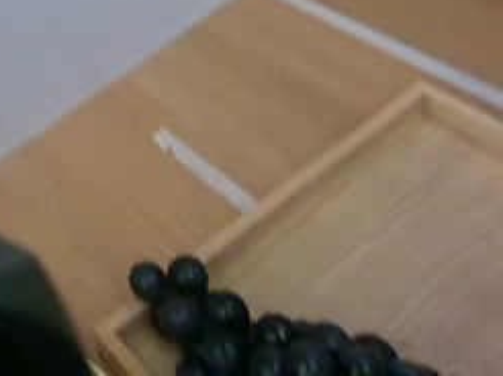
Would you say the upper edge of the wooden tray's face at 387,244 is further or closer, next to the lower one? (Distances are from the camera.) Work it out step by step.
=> Normal (right, down, forward): [-0.02, -0.60, -0.80]
Result: Further.
